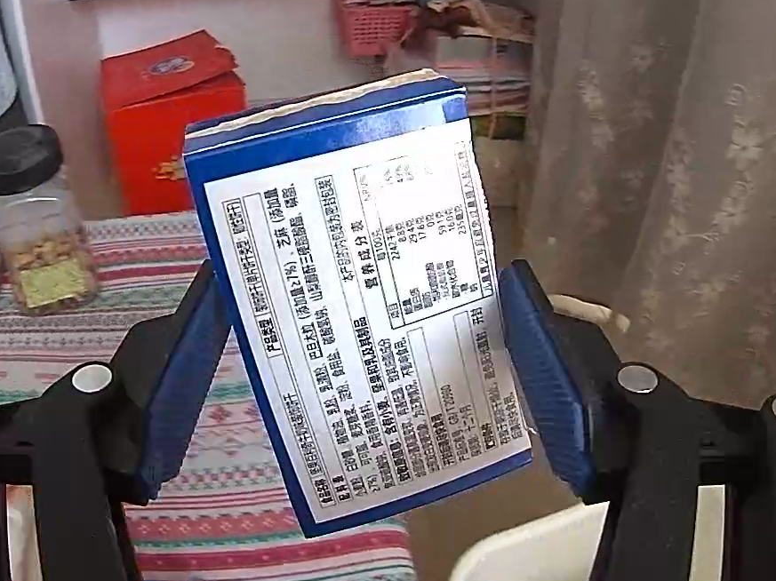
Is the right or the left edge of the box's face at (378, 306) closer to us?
Left
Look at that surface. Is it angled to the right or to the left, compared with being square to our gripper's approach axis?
Right
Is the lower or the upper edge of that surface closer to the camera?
Upper
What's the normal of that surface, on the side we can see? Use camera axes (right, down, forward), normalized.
x=0.27, y=0.26, z=-0.93
